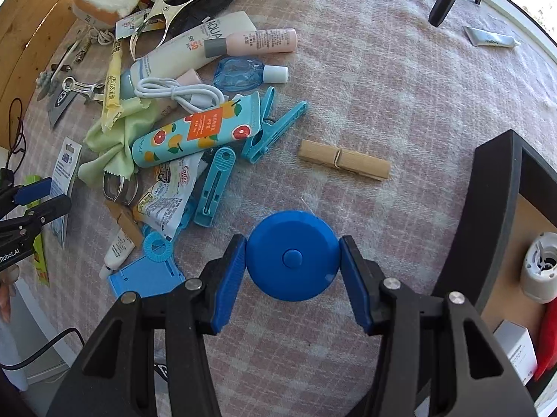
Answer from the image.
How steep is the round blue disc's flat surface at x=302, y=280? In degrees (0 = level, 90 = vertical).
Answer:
3°
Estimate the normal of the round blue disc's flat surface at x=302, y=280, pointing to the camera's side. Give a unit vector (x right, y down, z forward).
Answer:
x=-0.09, y=-0.02, z=-1.00
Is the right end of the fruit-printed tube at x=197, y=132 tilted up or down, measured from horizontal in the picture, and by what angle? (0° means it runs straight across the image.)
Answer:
up by 21°
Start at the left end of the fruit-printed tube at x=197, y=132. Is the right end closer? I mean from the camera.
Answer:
yes
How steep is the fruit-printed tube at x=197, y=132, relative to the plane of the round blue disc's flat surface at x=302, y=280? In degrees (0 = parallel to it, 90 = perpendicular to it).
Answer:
3°
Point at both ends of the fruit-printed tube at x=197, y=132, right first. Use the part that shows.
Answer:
x=263, y=110 and x=133, y=158
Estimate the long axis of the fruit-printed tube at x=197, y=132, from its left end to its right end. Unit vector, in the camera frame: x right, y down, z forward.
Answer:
x=0.96, y=-0.25, z=-0.14
